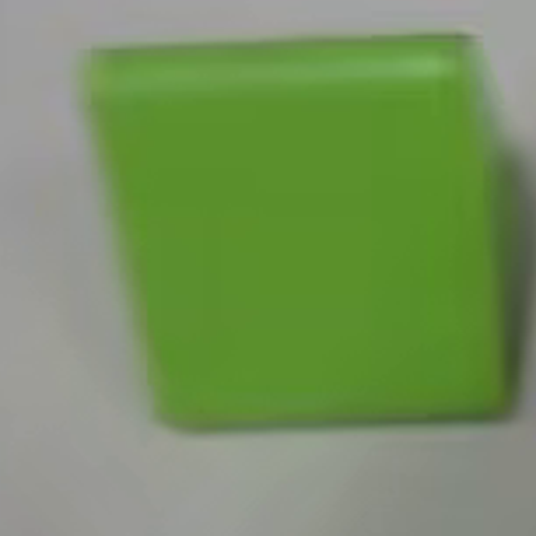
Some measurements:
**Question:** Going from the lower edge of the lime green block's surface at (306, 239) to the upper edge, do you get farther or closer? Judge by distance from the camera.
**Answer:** closer

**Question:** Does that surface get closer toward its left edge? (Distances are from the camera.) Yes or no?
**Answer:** no

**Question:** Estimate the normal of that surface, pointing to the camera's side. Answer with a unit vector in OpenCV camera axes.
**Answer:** (-0.18, 0.47, -0.86)

